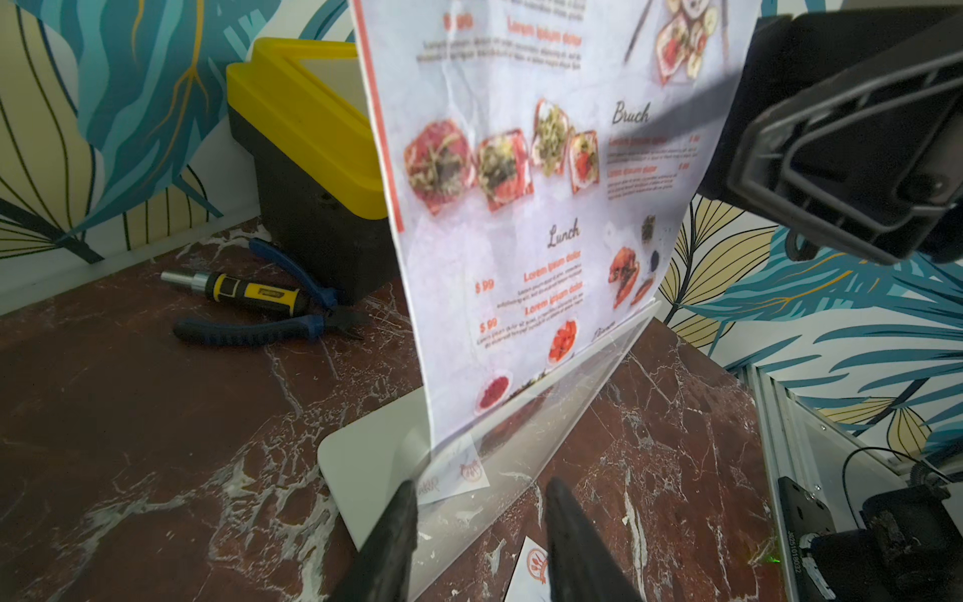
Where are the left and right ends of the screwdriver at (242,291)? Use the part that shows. (161,273) and (307,306)
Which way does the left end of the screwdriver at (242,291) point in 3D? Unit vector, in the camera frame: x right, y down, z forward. [-0.95, -0.23, -0.20]
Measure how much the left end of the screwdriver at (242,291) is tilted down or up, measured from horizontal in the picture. up by 13°
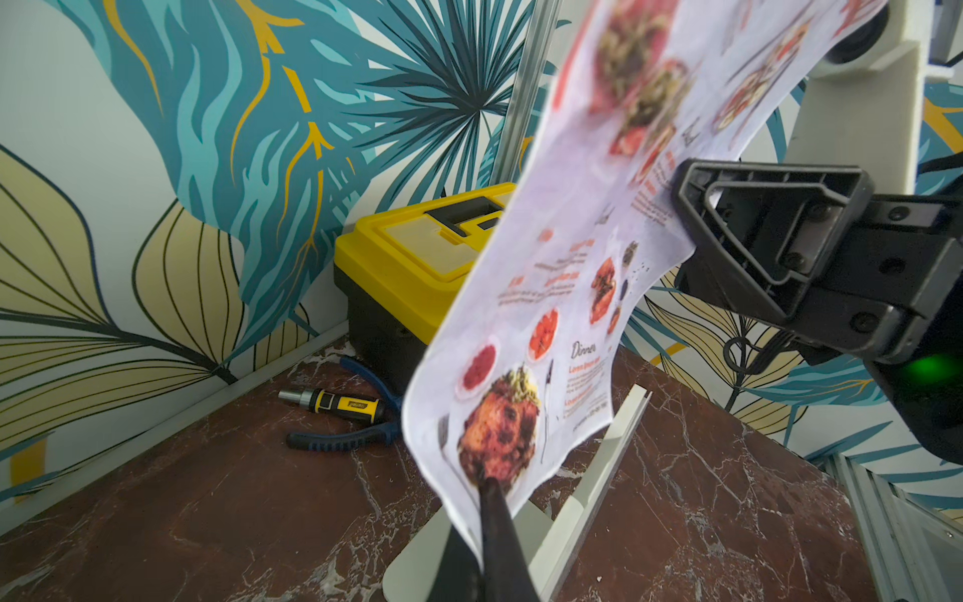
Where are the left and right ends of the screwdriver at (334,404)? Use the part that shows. (278,392) and (385,415)
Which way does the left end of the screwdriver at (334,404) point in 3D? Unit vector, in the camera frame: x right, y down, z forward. [-0.98, -0.21, -0.04]
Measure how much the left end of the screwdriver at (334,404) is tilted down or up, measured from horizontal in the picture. up by 12°
